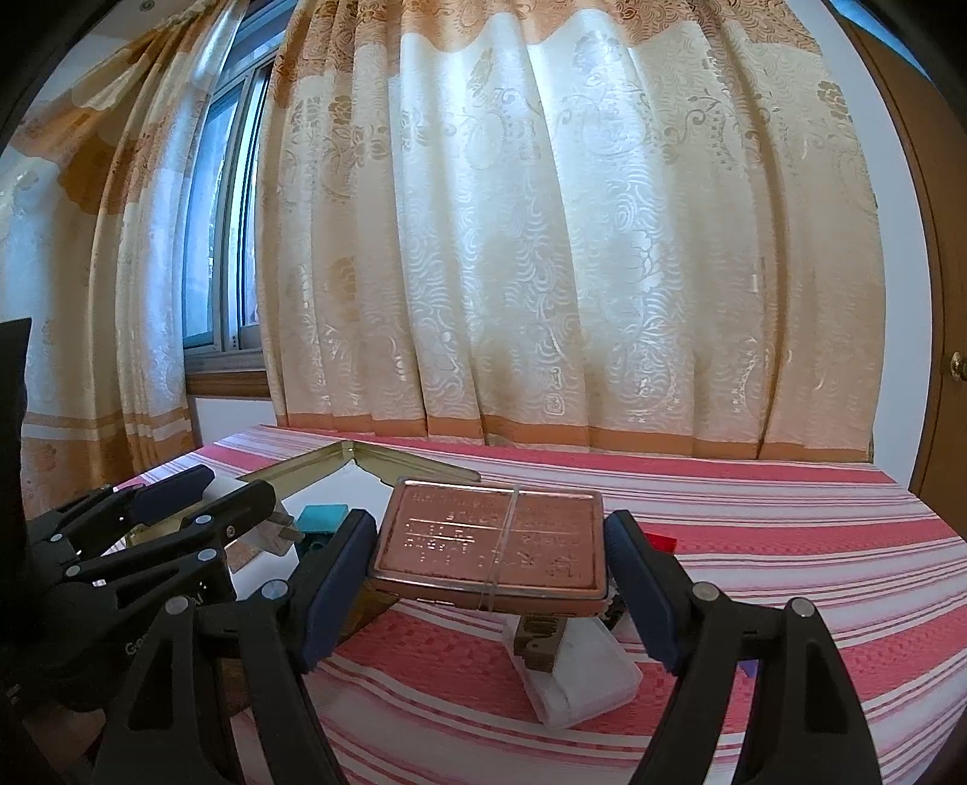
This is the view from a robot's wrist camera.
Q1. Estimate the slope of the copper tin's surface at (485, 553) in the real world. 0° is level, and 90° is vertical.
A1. 25 degrees

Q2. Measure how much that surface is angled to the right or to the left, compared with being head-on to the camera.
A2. left by 2 degrees

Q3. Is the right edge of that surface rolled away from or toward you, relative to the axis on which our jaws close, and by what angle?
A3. toward by 2 degrees

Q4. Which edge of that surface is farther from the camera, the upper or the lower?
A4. upper

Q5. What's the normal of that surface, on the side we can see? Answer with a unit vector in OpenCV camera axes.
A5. [-0.03, -0.80, -0.60]

